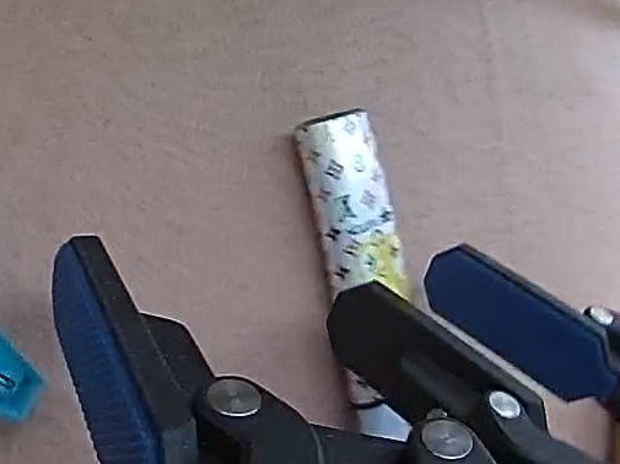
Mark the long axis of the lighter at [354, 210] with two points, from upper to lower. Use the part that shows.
[327, 113] and [375, 308]
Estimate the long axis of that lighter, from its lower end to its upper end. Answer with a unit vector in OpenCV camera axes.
[-0.27, -0.96, -0.03]
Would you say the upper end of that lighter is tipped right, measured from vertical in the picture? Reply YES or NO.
NO
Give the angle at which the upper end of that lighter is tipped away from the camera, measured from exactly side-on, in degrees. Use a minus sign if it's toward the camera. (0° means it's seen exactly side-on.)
-1
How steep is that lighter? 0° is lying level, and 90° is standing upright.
0°
